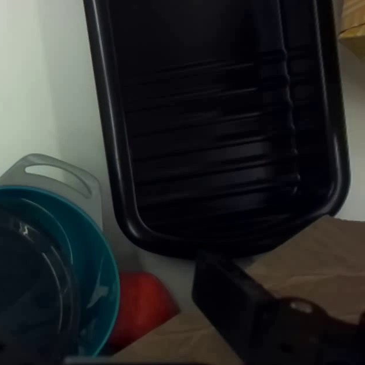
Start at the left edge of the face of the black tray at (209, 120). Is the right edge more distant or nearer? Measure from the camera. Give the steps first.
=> Normal (right, down, forward): [0.38, 0.01, -0.92]
Result: More distant.
